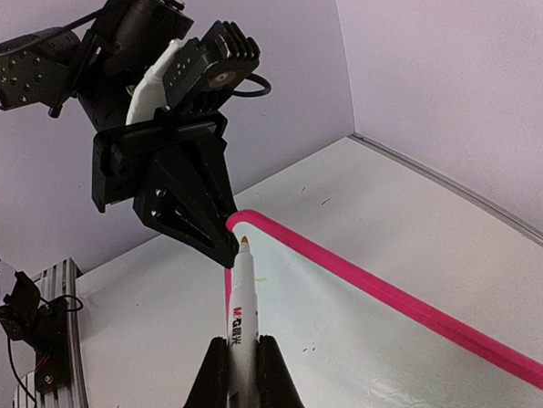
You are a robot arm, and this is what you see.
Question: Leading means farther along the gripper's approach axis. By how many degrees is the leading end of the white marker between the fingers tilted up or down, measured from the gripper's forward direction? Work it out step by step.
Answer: Ends: upper (244, 236); lower (242, 407)
Axis, lower to upper (right, down, forward): x=-0.07, y=-0.45, z=0.89
Fingers: x=-0.08, y=-0.49, z=0.87
Result: 2 degrees down.

